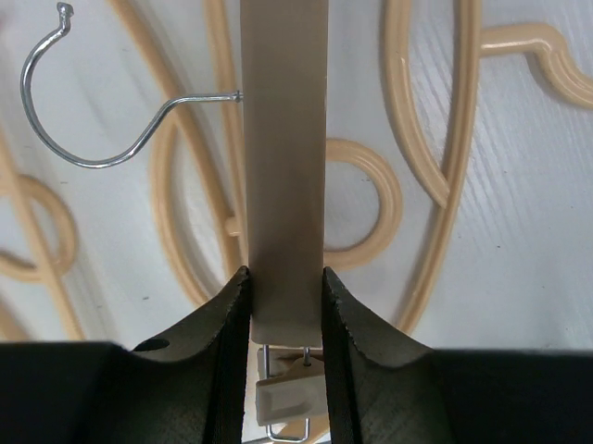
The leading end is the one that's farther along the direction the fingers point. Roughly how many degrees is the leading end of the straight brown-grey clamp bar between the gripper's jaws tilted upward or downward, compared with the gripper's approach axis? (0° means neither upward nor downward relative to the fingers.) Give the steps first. Ends: upper <279, 0>; lower <289, 346>
Axis, lower to upper (right, down, forward): x=-0.02, y=-0.96, z=-0.27
Fingers: x=0.00, y=-0.76, z=0.65
Result: 56 deg up
